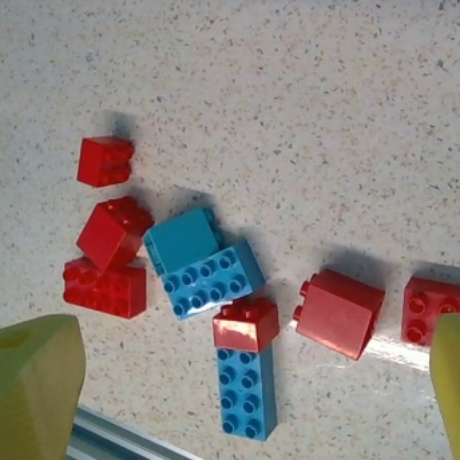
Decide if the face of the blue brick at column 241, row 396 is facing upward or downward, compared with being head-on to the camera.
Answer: Down.
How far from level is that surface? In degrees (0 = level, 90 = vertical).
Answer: 3°.
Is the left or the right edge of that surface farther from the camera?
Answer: Left.
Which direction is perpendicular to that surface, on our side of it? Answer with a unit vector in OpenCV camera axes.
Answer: x=-0.43, y=0.23, z=-0.87
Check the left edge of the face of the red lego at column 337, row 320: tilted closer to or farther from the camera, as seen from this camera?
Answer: Farther.
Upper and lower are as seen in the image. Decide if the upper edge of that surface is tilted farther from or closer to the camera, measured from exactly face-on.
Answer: Closer.
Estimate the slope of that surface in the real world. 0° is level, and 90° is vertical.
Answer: 0°.
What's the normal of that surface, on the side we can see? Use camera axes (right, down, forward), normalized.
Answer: x=-0.48, y=0.20, z=-0.86
